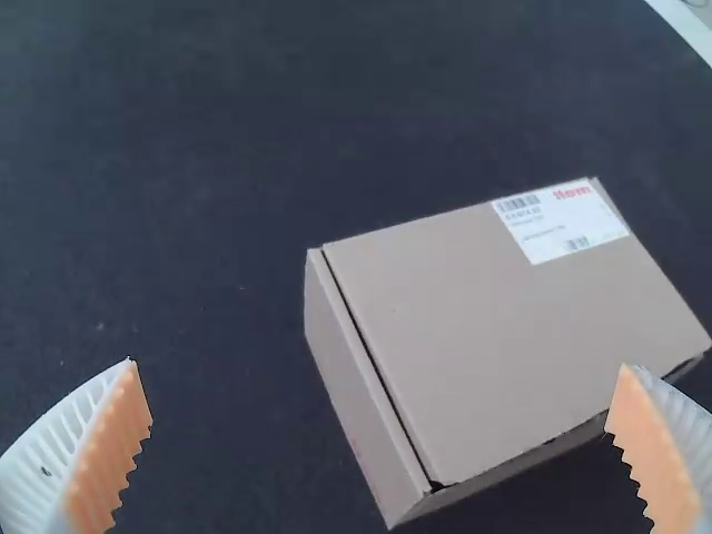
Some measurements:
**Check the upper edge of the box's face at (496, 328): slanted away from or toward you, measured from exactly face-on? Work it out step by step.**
Normal (right, down, forward): [0.07, -0.55, -0.83]
Result: away from me

